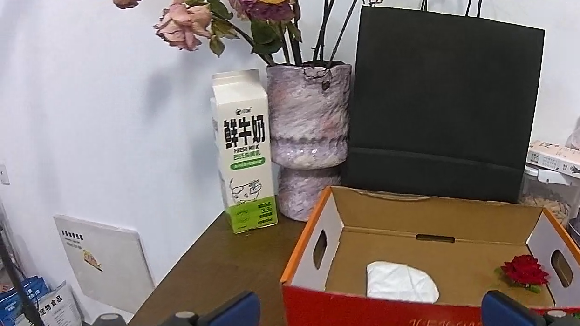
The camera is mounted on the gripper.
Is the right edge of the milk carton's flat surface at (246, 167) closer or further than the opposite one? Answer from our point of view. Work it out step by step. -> Normal (right, down, forward): [0.34, 0.29, -0.89]
Result: Further
